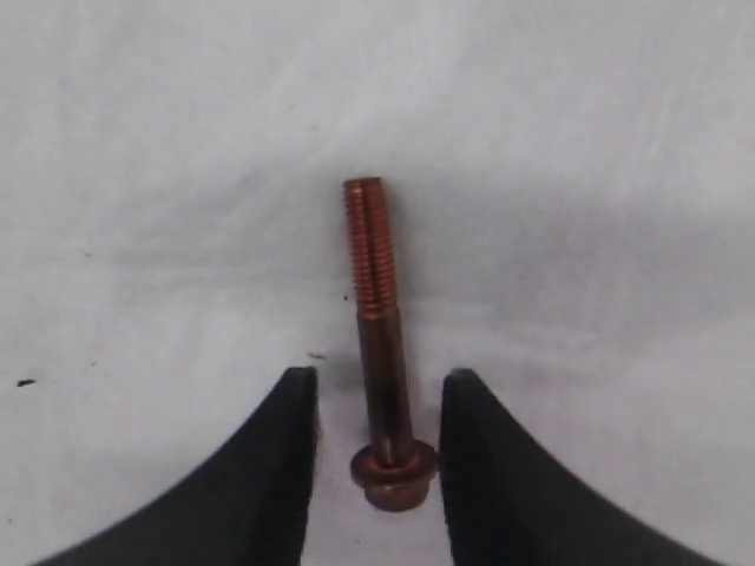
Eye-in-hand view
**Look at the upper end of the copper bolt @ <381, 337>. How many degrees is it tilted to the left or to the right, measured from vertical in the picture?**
7° to the left

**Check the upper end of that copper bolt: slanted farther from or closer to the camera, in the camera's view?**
Closer to the camera

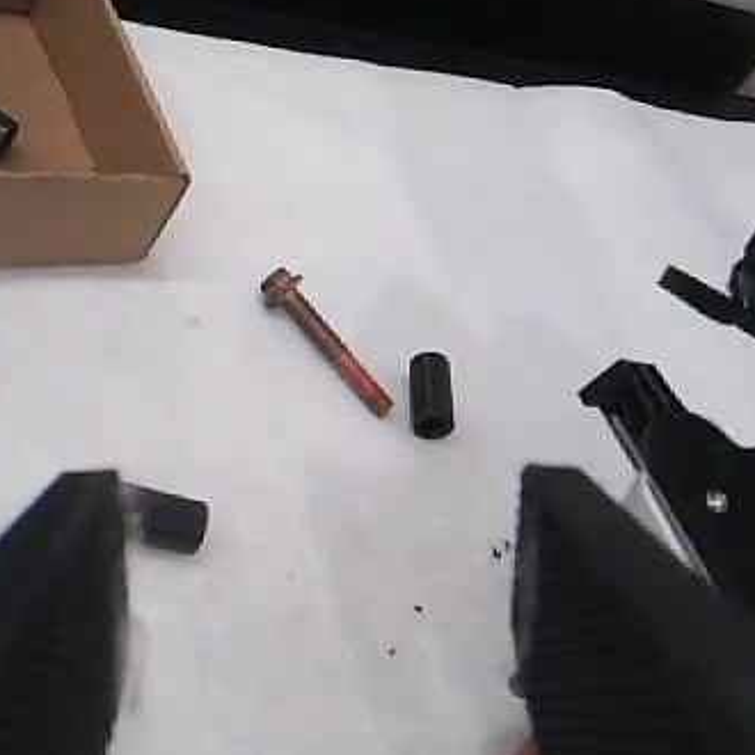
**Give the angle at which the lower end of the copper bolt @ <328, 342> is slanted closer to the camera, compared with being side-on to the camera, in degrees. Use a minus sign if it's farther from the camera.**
6

